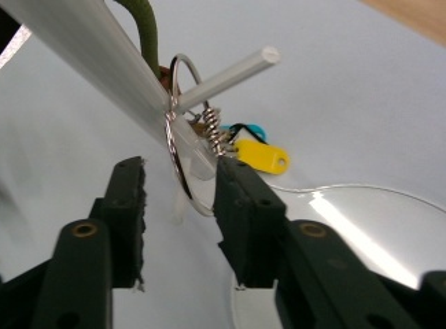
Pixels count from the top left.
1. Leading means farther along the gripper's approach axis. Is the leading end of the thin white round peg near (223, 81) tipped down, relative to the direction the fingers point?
Yes.
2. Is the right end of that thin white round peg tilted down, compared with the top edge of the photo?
No.
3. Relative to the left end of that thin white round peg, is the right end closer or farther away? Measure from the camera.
Closer.
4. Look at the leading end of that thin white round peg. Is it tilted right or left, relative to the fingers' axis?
Left.
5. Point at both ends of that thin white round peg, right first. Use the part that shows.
(278, 51) and (173, 108)
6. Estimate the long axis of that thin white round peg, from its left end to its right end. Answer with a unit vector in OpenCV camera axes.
x=0.73, y=-0.19, z=-0.65
